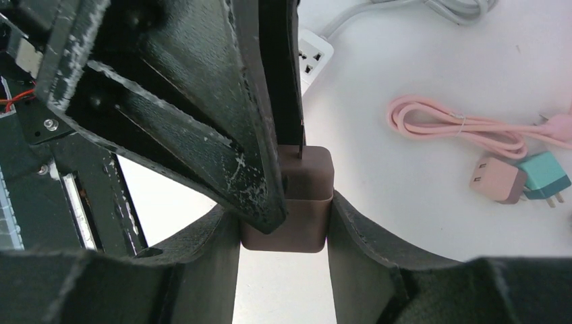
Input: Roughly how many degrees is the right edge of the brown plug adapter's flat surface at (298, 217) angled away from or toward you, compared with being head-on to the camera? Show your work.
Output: Normal (right, down, forward): x=-0.01, y=0.41, z=-0.91
Result: Away by 2°.
